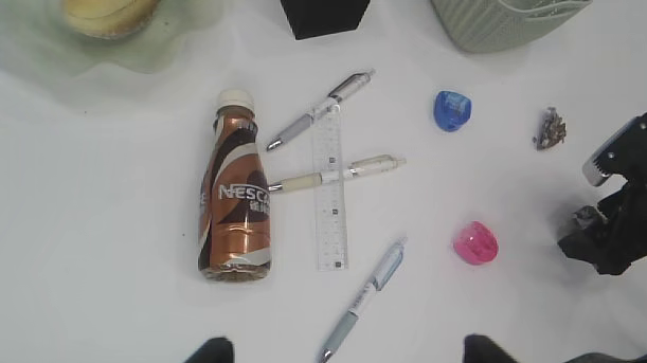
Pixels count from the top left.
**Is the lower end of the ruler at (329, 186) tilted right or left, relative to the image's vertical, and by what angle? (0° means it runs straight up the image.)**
3° right.

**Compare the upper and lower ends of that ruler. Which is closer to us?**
The lower end.

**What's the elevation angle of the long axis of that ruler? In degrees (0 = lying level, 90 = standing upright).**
3°.

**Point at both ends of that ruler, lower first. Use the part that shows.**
(333, 270) and (325, 100)

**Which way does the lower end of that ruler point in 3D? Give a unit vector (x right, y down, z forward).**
x=0.04, y=0.95, z=-0.30

